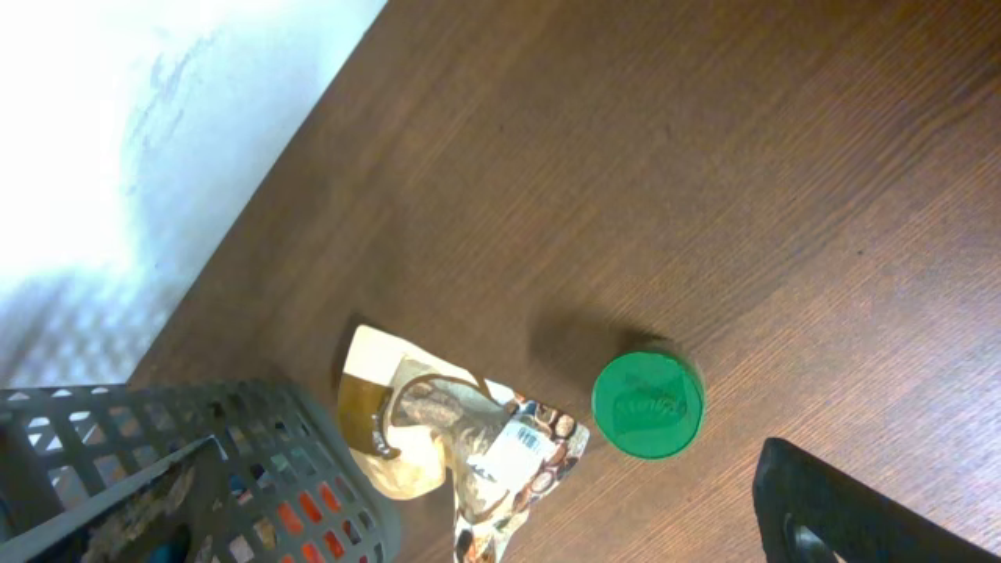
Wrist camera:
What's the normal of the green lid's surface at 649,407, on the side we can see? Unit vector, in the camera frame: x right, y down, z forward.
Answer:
(-0.36, -0.02, -0.93)
